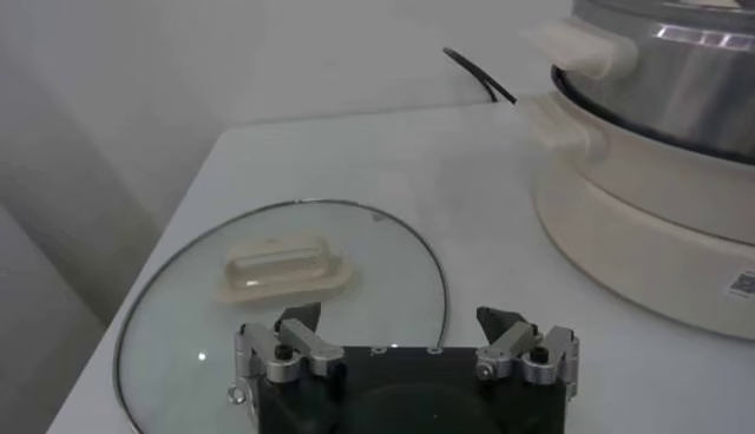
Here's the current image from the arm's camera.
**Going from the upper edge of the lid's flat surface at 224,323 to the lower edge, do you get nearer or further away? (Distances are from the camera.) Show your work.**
Normal (right, down, forward): x=-0.06, y=-0.77, z=-0.64
Result: nearer

